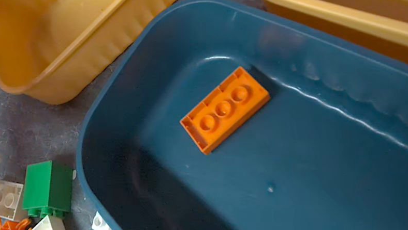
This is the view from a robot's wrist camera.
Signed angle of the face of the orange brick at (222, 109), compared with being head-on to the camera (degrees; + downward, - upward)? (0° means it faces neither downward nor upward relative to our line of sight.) -20
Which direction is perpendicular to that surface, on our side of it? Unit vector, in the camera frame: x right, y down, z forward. [-0.33, -0.31, -0.89]
